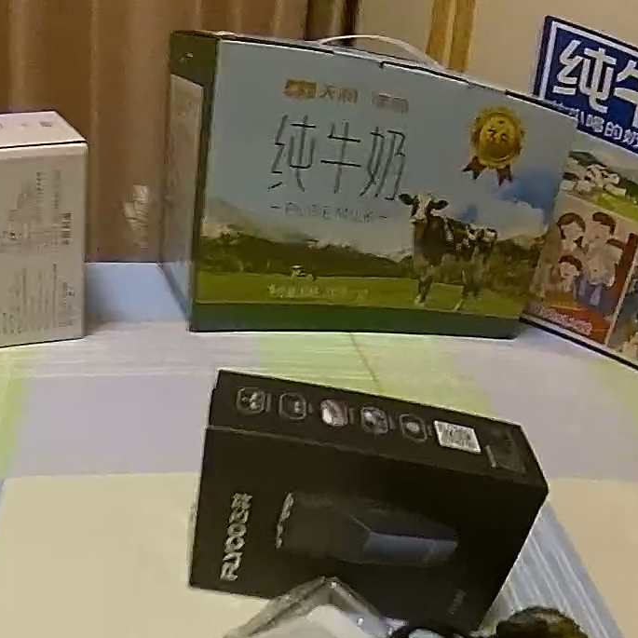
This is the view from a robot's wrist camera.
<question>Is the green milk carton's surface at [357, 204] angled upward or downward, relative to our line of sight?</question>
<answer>Down</answer>
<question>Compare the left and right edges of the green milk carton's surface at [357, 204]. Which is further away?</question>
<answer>Right</answer>
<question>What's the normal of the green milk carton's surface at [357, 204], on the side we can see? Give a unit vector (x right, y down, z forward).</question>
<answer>[0.37, 0.43, -0.82]</answer>
